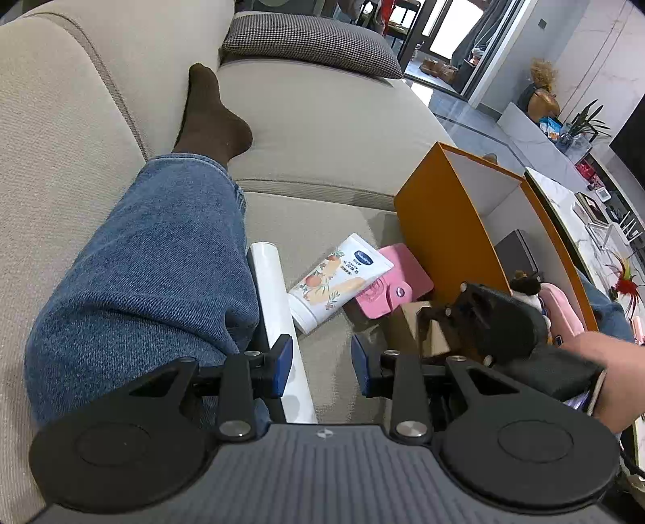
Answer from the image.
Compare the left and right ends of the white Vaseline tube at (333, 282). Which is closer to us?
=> the left end
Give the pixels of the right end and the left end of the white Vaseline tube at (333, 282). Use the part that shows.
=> (375, 244) and (291, 320)
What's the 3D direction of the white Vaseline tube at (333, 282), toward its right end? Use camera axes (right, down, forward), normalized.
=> x=0.69, y=-0.58, z=0.44
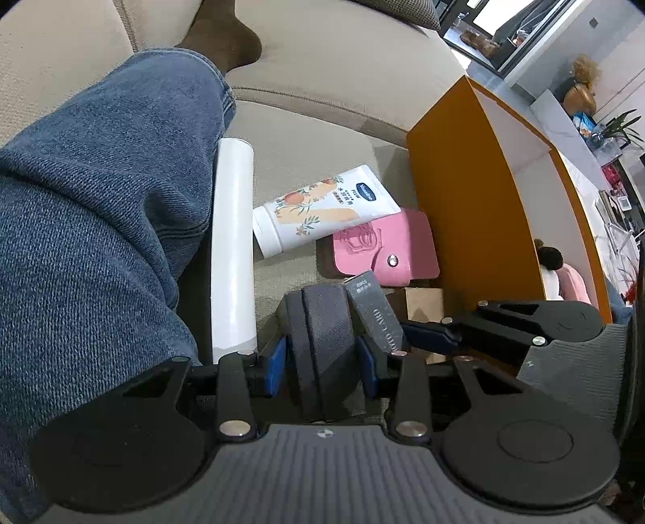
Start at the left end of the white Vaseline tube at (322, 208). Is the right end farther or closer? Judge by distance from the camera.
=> farther
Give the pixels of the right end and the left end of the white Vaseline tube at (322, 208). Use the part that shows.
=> (391, 182) and (255, 236)
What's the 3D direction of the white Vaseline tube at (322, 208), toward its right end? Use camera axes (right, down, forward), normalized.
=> x=0.87, y=-0.41, z=0.29
